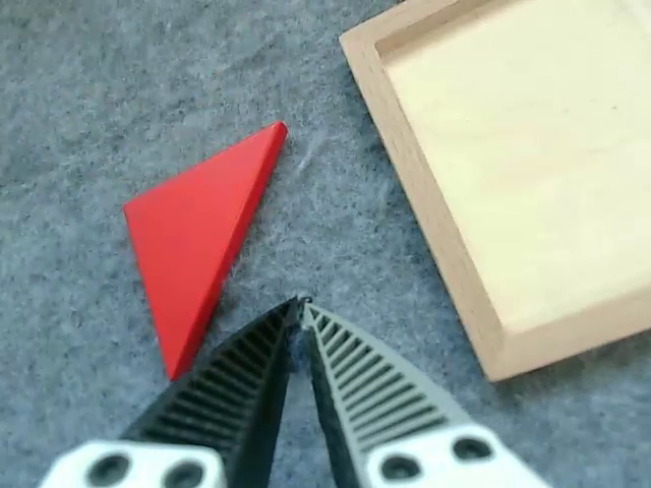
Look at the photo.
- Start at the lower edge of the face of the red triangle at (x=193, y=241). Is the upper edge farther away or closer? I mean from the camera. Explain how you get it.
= Normal (right, down, forward): x=-0.27, y=-0.20, z=-0.94
Result: Farther away.
